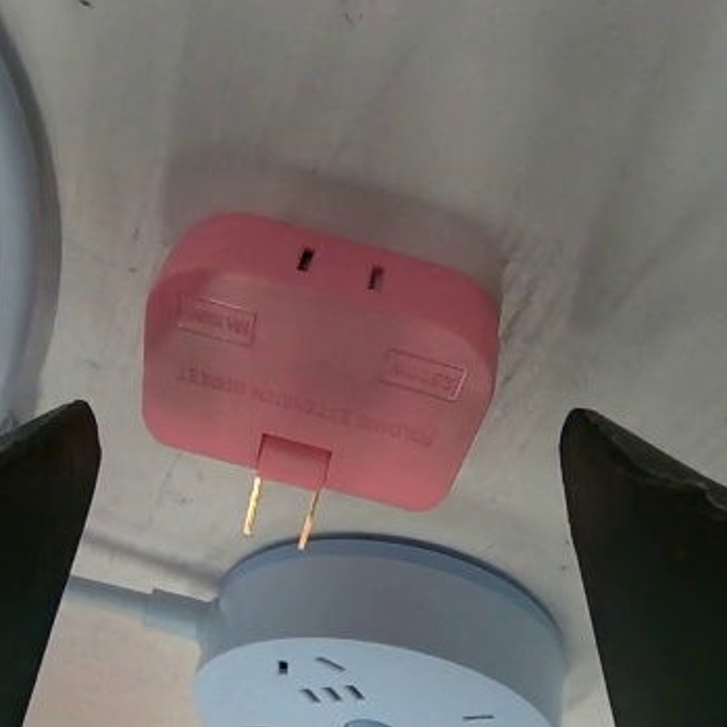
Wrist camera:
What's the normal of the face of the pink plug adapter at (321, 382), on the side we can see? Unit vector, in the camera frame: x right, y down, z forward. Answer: [-0.16, 0.68, -0.72]
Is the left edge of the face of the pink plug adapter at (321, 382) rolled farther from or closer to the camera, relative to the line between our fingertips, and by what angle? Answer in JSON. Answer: {"direction": "farther", "degrees": 9}
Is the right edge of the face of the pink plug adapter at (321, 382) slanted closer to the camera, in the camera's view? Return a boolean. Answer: True
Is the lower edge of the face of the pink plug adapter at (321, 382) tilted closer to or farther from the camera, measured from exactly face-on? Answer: Farther
